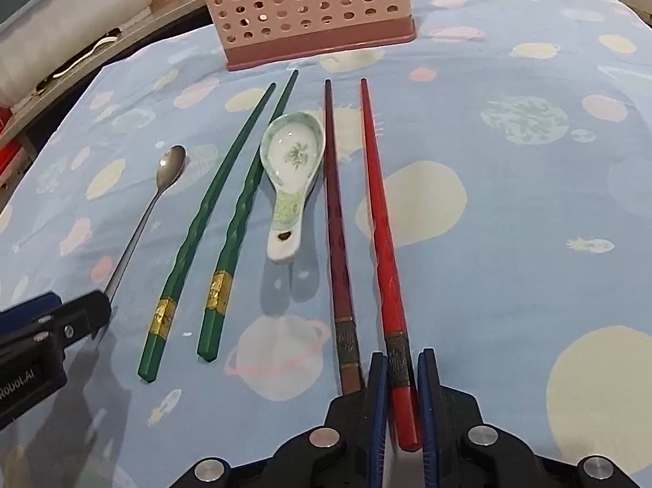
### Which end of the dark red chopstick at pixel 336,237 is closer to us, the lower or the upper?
the lower end

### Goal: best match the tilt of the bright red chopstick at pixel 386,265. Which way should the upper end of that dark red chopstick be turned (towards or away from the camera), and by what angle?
0 degrees

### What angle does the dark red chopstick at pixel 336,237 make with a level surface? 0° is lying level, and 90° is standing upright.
0 degrees

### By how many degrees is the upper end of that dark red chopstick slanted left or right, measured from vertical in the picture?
5 degrees left

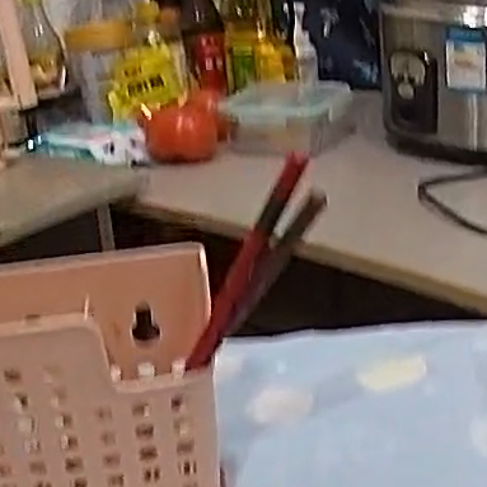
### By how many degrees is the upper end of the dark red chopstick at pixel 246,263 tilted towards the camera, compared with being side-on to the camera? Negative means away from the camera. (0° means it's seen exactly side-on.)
32

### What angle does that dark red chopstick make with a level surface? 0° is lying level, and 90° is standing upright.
61 degrees

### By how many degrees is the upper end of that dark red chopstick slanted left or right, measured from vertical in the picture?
26 degrees right

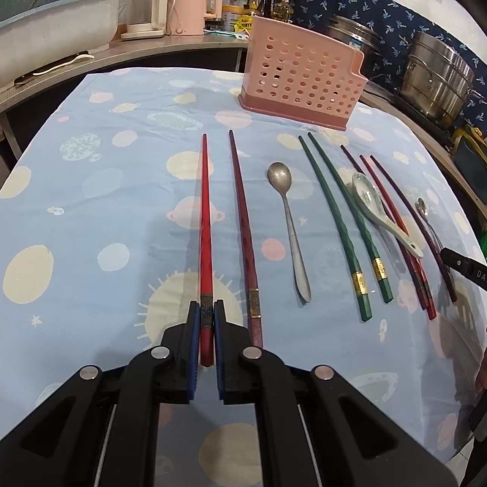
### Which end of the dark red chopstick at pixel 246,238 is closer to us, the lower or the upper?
the lower end

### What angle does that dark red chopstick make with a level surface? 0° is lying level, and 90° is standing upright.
1 degree

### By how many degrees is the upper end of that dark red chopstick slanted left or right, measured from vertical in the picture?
7 degrees left

